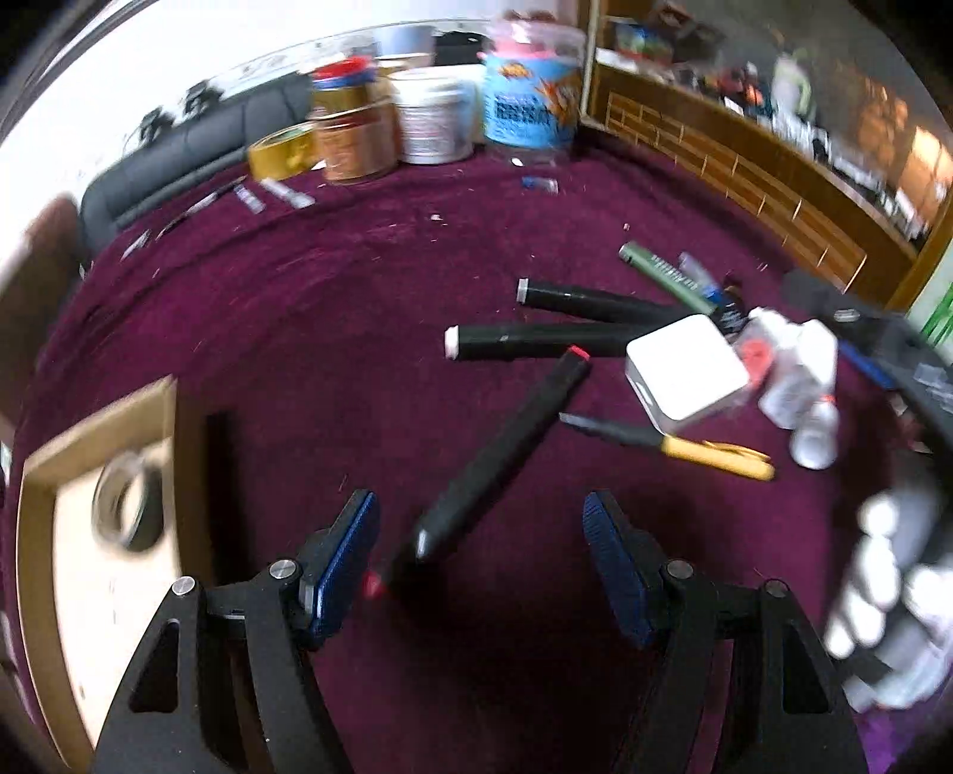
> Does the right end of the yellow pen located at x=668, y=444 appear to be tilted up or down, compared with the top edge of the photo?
down
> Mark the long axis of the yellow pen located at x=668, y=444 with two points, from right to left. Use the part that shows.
x=775, y=470 and x=558, y=419
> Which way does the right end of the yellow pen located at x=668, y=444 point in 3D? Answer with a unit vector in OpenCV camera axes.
x=0.96, y=0.22, z=-0.20
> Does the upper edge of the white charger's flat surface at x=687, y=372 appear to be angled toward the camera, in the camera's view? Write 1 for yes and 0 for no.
0
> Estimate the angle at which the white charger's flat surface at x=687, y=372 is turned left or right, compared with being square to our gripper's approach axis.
left by 19 degrees
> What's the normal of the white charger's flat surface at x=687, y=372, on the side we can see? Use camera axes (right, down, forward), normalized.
x=-0.26, y=-0.38, z=-0.89
